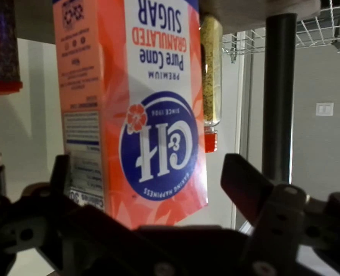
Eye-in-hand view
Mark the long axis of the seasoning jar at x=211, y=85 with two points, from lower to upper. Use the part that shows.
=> x=211, y=152 and x=212, y=13
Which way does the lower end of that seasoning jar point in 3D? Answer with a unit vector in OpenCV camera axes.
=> (0.02, 0.98, 0.18)
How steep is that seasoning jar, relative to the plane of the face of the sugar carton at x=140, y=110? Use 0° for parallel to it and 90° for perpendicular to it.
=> 5 degrees
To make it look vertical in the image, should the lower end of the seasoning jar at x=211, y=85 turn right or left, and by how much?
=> 0 degrees
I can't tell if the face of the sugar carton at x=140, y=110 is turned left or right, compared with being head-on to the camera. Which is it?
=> right
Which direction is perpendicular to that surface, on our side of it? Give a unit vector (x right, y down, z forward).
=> (0.80, 0.00, -0.59)
